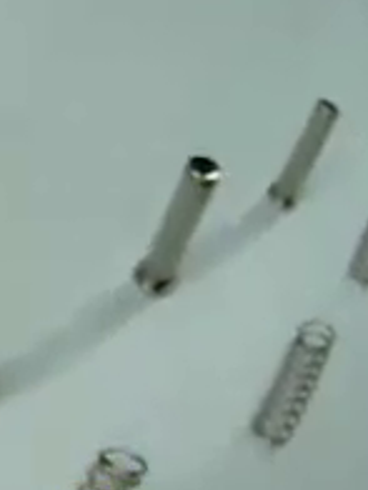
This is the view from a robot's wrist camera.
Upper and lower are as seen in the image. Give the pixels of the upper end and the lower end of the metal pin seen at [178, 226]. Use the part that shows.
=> [208, 158] and [147, 292]
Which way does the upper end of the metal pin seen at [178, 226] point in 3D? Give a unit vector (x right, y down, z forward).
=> x=0.33, y=-0.65, z=-0.69
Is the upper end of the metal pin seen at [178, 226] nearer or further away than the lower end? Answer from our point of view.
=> nearer
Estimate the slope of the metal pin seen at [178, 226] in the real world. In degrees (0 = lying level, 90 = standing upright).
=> 90°
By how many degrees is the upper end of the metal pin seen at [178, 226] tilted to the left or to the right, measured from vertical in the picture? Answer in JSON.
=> {"direction": "right", "degrees": 24}
